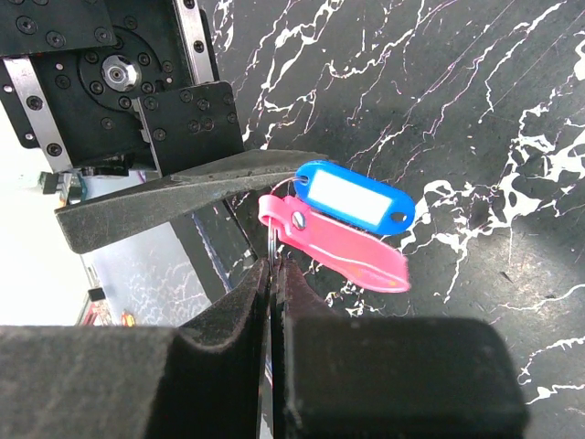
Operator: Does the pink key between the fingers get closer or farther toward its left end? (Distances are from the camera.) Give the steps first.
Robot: Ends: left (258, 200); right (410, 285)
Axis, right to left (right, down, forward): [-0.82, -0.45, -0.36]
Result: closer
